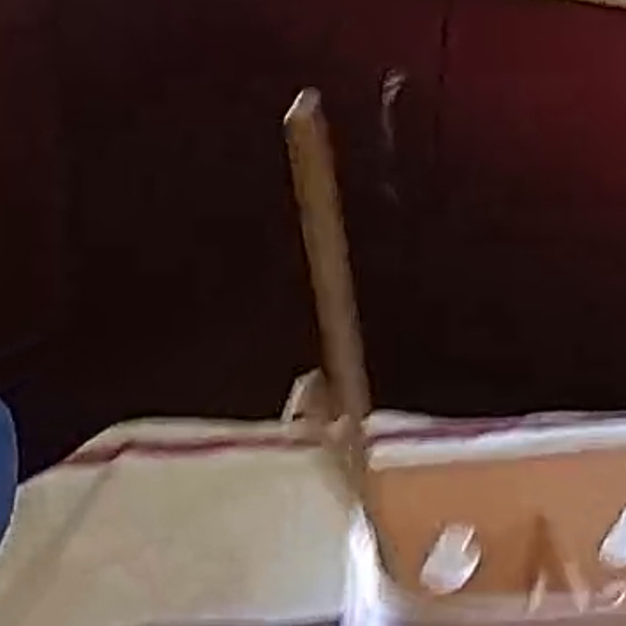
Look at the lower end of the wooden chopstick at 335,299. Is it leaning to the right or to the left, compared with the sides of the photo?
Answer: To the right.
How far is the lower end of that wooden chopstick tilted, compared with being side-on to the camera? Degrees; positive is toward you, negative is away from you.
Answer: -26
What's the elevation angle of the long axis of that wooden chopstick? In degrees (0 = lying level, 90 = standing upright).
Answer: 77°.
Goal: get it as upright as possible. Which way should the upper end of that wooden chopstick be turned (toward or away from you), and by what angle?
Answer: Turn it toward me by 7°.
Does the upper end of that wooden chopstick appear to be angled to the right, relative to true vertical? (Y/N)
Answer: N
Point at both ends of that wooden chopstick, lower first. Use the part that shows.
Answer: 368,508 and 302,90
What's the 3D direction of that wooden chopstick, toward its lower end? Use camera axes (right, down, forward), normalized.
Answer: [0.15, 0.89, 0.43]
